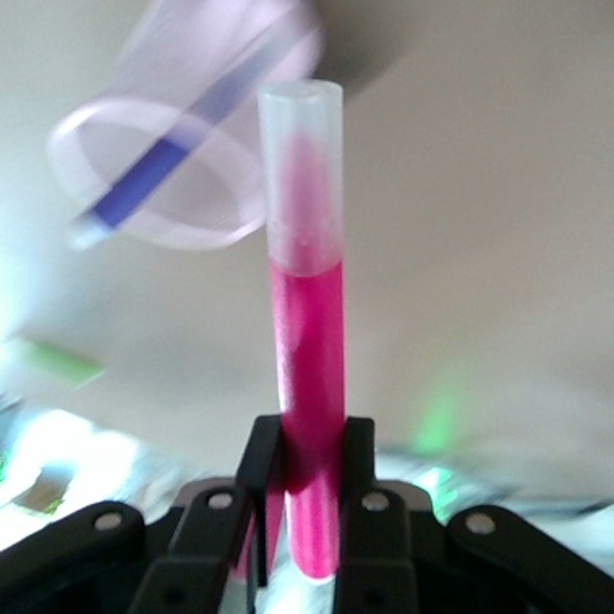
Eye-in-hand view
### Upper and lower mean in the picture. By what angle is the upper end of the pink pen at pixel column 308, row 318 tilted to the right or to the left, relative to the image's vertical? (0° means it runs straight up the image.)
2° left.

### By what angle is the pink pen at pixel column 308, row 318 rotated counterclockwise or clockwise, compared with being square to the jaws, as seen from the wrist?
0°.

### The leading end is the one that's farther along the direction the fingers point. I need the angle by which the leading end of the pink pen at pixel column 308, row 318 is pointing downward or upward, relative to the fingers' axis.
75° down.

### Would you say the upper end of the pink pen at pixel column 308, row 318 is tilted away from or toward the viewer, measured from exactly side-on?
Toward.

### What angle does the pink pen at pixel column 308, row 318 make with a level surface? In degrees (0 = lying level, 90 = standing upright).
33°.

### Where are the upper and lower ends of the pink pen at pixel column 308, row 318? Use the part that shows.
column 300, row 81 and column 318, row 579

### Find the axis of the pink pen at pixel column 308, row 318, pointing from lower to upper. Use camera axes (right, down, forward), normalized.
(-0.04, -0.87, -0.48)

